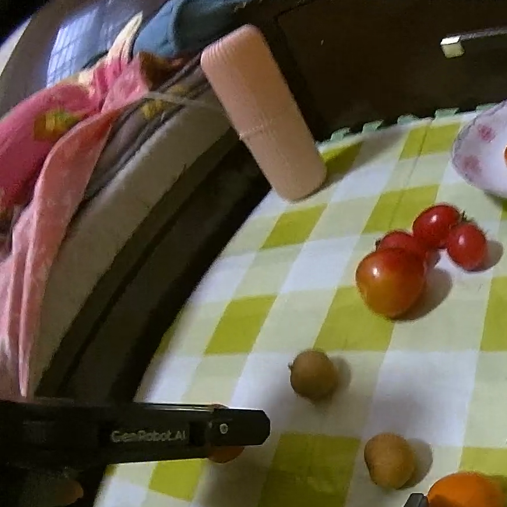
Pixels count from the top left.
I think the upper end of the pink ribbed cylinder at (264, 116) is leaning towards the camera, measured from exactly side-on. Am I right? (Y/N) Y
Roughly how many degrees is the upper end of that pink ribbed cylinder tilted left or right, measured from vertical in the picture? Left by 31°
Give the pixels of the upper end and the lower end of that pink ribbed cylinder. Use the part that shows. (219, 39) and (311, 195)
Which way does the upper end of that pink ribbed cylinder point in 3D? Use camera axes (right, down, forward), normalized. (-0.57, -0.68, -0.45)
